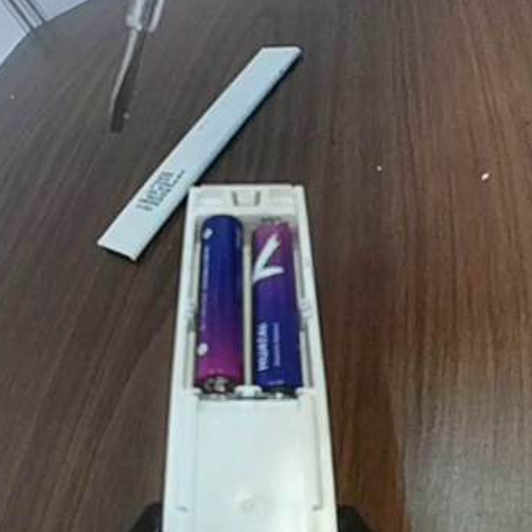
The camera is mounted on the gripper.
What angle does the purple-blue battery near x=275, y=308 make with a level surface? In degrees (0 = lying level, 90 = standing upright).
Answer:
1 degree.
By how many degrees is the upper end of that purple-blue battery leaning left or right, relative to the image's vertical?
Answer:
Left by 2 degrees.
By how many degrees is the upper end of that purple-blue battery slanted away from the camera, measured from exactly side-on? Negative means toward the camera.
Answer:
37
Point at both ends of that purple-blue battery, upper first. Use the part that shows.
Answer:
x=271, y=222 and x=278, y=394
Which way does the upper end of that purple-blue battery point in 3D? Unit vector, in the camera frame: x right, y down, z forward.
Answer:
[-0.02, -0.76, 0.65]
